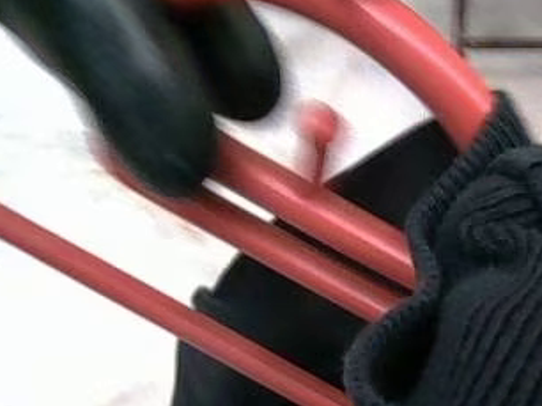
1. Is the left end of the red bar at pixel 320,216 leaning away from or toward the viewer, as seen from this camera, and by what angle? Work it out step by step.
Ends: left 213,148; right 418,278
Axis, right to left (right, down, forward): (-0.66, -0.42, 0.63)
Result: 36 degrees away
